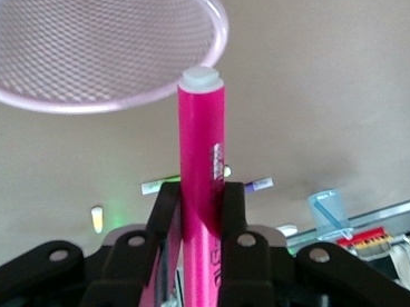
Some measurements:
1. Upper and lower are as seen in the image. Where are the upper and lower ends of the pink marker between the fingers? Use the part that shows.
(203, 67) and (201, 306)
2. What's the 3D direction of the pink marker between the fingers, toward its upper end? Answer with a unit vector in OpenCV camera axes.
x=0.00, y=-0.86, z=-0.51
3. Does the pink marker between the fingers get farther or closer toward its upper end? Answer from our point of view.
closer
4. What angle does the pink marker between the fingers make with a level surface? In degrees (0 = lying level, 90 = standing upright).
40 degrees
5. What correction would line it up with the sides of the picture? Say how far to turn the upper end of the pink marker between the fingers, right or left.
turn it left by 1 degree
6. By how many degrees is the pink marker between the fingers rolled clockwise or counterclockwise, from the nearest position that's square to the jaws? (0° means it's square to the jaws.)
clockwise by 3 degrees
